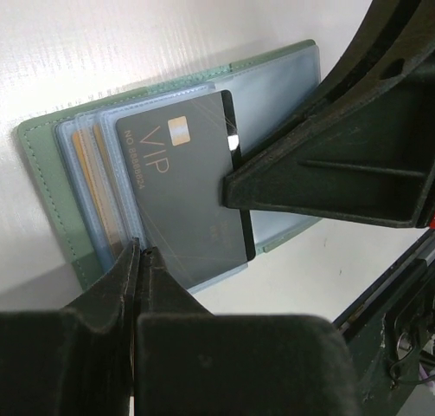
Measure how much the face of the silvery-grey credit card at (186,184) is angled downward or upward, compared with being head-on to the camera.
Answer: down by 8°
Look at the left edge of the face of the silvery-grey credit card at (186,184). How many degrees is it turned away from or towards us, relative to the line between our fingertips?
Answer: towards by 24°
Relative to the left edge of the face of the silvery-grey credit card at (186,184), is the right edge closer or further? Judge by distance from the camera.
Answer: further
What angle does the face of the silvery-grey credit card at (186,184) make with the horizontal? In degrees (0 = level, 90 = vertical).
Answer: 13°
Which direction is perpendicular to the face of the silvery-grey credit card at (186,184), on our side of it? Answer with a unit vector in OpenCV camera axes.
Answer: (0.54, 0.18, -0.82)
